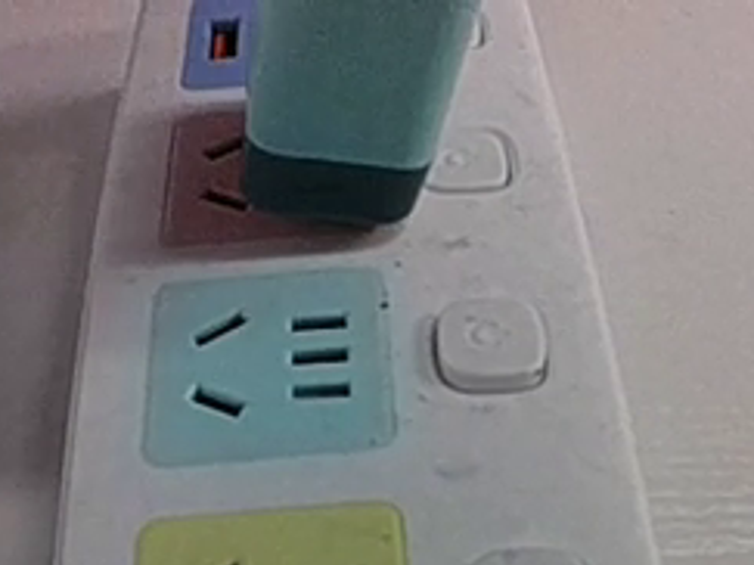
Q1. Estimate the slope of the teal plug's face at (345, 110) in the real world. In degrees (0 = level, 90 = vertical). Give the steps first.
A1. Normal (right, down, forward): (-0.20, 0.53, -0.82)
Up: (-0.01, -0.69, -0.72)
Result: 77°.

